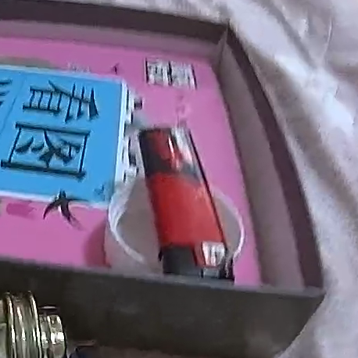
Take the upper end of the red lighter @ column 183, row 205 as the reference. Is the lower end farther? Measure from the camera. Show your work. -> Ends: lower column 203, row 288; upper column 159, row 123
Axis, upper to lower (right, down, forward): x=0.18, y=0.64, z=-0.75
Result: no
